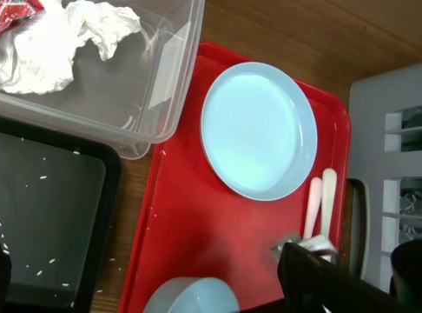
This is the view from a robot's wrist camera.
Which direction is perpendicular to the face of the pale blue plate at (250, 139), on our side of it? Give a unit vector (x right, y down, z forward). (0.49, -0.09, -0.87)
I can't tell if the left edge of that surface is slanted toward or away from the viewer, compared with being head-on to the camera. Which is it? toward
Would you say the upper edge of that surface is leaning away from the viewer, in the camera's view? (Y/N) Y
